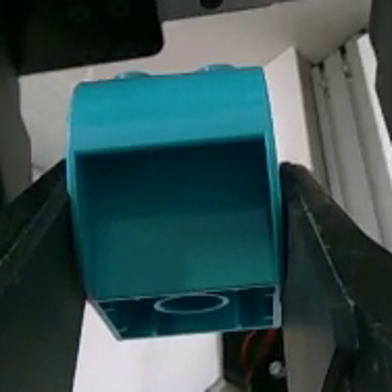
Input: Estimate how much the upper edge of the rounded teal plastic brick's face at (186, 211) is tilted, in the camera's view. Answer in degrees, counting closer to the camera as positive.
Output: 3
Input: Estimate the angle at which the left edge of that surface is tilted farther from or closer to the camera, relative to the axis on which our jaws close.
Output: 1° farther from the camera
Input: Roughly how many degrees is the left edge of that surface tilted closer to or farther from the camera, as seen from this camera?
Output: 3° farther from the camera
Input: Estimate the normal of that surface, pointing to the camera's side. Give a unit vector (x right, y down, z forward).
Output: [-0.05, 0.03, -1.00]
